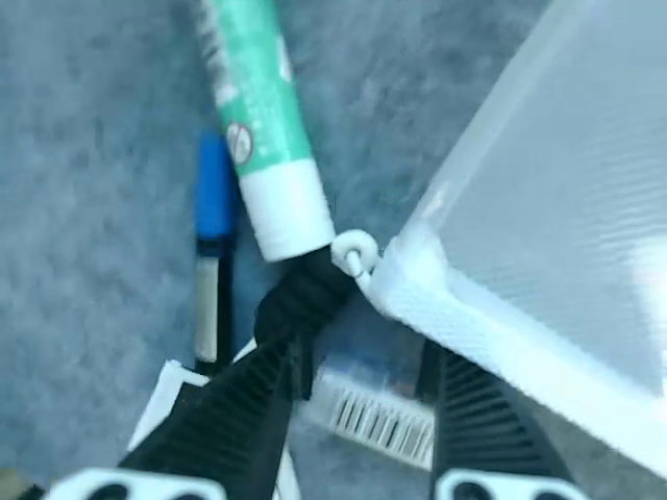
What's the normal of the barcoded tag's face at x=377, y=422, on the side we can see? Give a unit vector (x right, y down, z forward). [-0.18, 0.09, -0.98]
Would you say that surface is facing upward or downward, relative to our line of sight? Down.
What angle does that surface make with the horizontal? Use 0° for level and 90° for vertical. 5°.
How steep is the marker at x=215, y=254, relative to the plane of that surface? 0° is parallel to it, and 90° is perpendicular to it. 3°.
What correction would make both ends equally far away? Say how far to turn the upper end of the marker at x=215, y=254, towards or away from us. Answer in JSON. {"turn": "away", "degrees": 11}
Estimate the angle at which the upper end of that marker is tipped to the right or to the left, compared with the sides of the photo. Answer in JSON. {"direction": "right", "degrees": 1}
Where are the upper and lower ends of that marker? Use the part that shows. x=218, y=133 and x=212, y=375
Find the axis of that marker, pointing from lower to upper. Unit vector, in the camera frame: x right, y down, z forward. [0.06, -0.98, -0.16]
